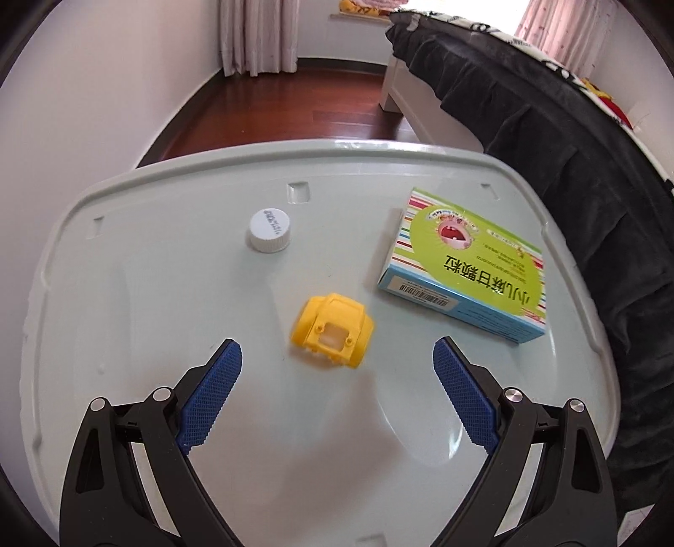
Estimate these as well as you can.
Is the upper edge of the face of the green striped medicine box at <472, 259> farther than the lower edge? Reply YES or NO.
YES
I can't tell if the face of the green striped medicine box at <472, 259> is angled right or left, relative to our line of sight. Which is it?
Right.
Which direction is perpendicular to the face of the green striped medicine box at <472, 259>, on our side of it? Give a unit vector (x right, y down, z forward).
[0.09, -0.45, -0.89]
